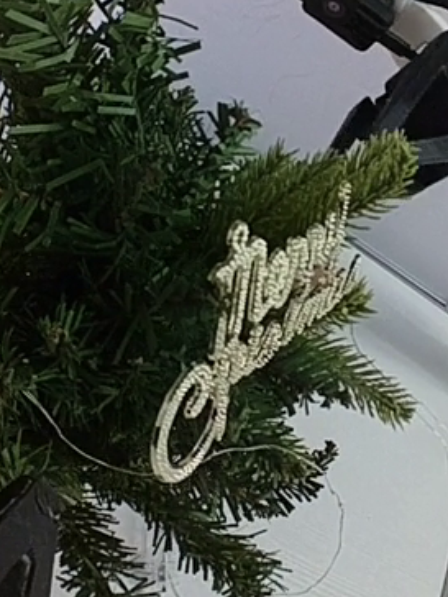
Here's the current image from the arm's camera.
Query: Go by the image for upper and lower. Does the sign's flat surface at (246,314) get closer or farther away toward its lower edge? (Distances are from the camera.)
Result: farther away
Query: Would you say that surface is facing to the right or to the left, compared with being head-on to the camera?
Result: to the right
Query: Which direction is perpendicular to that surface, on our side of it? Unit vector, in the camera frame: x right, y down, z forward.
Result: (0.80, 0.34, -0.49)
